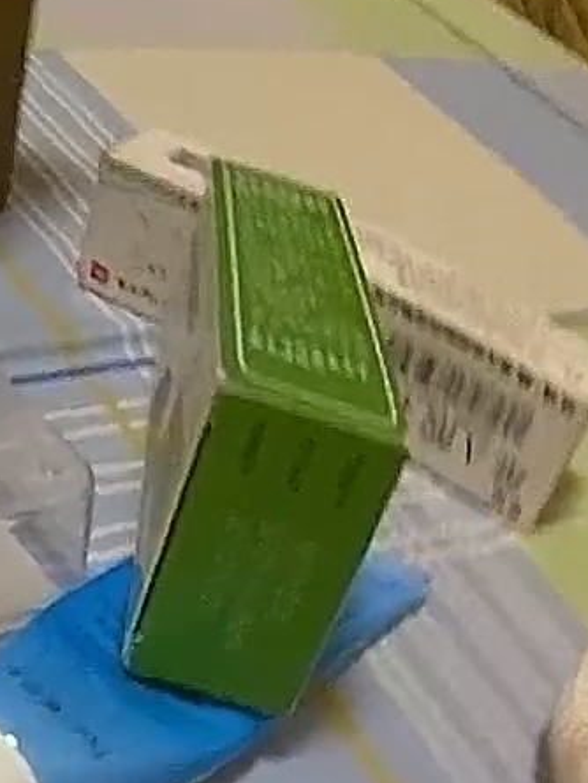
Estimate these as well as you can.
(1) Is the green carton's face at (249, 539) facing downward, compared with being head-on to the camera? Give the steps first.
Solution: Normal (right, down, forward): x=0.03, y=0.46, z=-0.89
Result: yes
